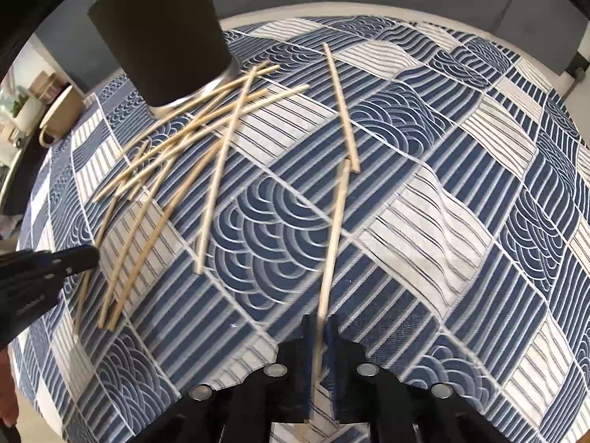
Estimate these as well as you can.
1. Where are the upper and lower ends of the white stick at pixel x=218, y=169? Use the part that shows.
x=253, y=70 and x=198, y=274
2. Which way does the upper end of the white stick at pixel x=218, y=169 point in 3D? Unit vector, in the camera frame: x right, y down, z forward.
(0.08, -0.93, 0.35)
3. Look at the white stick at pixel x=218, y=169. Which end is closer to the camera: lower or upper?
The lower end
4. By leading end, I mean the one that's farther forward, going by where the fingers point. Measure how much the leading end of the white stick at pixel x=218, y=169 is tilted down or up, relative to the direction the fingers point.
64 degrees up
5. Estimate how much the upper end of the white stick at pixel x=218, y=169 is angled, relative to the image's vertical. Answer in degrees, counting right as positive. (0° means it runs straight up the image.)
15
